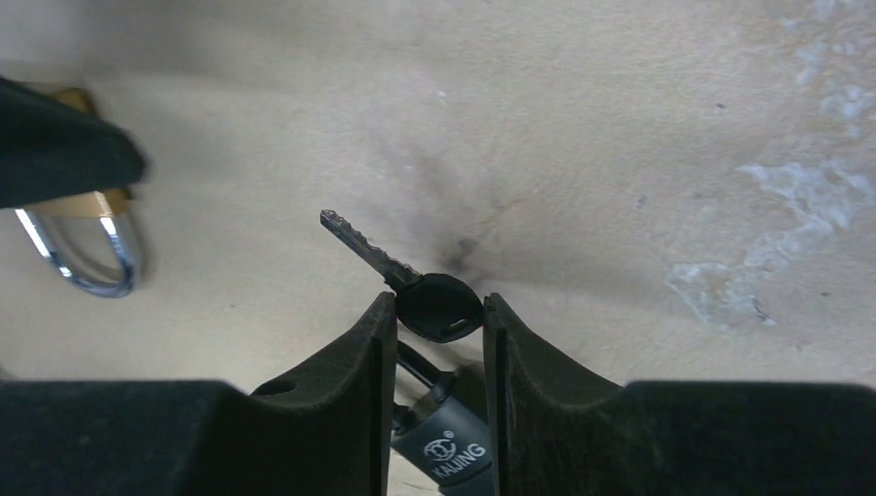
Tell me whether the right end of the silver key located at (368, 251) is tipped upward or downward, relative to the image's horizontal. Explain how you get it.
Ends: right (413, 288); left (321, 213)
Result: Down
